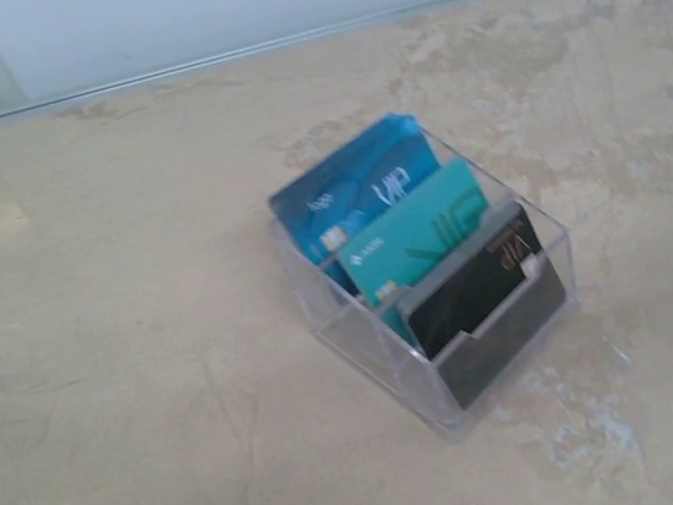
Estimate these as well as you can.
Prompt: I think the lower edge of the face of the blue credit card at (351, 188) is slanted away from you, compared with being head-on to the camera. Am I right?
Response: no

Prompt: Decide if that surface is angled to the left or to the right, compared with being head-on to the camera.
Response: right

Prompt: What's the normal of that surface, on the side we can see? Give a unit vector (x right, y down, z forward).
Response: [0.42, -0.14, -0.90]

